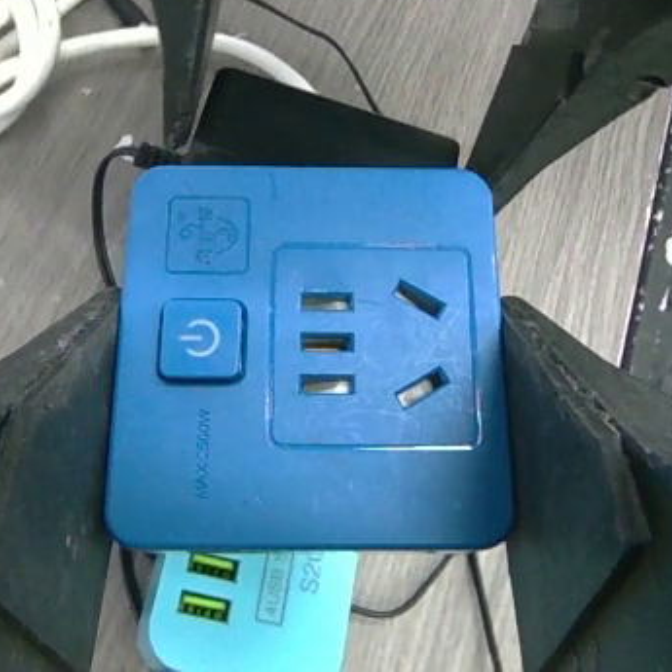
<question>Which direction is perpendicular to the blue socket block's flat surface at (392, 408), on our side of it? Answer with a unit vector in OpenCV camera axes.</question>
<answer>(0.07, -0.12, -0.99)</answer>
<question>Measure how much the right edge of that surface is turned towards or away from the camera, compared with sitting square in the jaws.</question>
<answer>Away from the camera by 3°.</answer>
